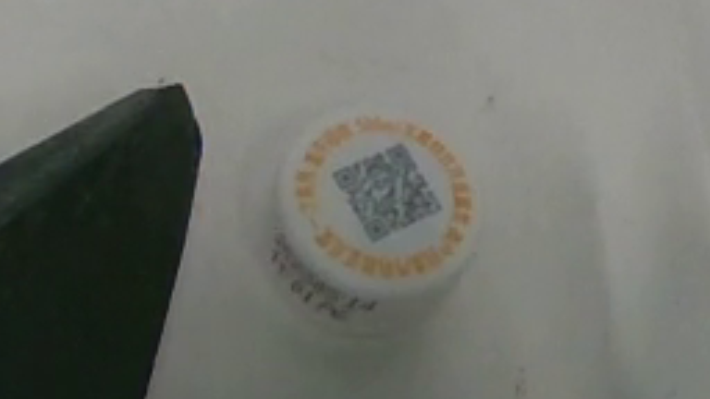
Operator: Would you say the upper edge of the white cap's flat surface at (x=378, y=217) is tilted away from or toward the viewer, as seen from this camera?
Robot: Away
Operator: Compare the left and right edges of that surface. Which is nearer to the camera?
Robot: Left
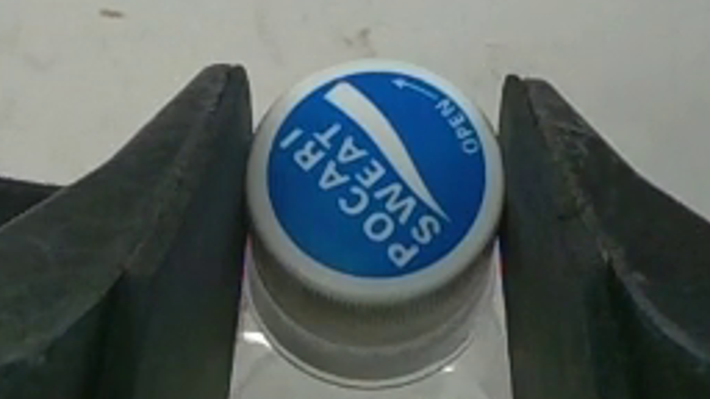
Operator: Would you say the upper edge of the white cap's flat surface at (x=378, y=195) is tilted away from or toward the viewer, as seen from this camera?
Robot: Away
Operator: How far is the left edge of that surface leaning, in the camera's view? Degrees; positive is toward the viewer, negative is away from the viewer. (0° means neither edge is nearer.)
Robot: 0
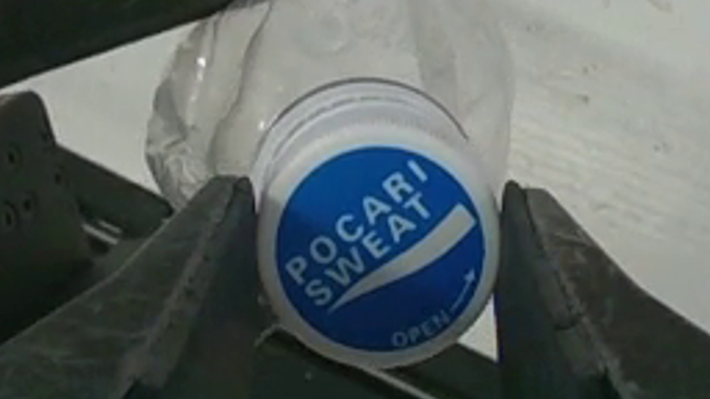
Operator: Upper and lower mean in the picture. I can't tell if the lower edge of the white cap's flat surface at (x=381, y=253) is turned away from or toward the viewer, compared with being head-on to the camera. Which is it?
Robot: Away
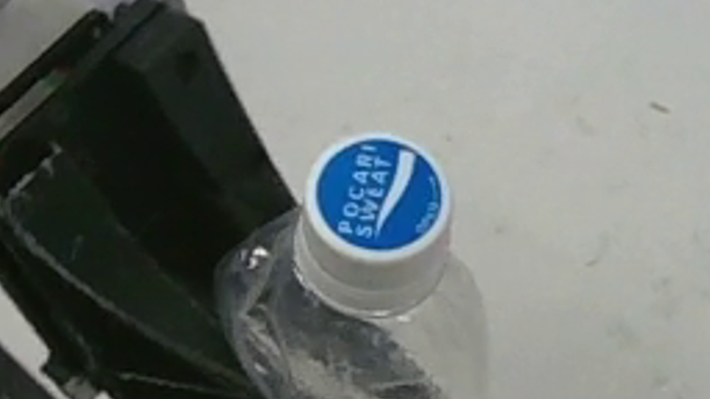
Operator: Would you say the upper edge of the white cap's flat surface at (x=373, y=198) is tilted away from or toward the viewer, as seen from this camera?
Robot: Away
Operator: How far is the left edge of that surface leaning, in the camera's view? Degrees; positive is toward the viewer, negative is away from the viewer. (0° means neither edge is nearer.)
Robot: 4
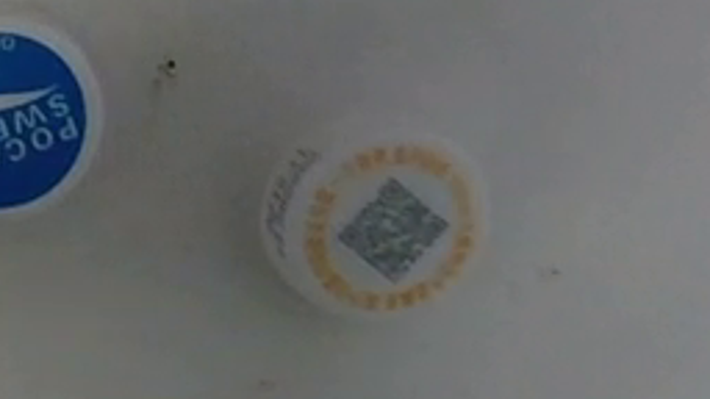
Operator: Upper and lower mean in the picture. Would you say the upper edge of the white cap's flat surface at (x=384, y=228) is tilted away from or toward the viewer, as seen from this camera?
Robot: Toward
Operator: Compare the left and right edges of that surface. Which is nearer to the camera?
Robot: Left
